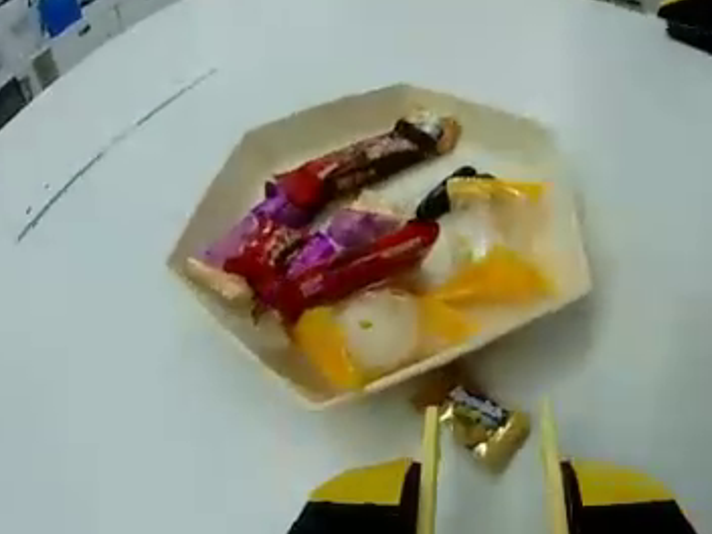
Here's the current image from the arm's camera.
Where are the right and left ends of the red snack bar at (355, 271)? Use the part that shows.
(441, 233) and (270, 310)

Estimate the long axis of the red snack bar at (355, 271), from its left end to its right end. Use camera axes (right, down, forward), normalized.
(0.86, -0.37, 0.35)

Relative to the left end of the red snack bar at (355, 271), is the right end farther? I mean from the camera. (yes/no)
yes

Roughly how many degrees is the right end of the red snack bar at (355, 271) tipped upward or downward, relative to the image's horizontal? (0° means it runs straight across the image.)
24 deg up

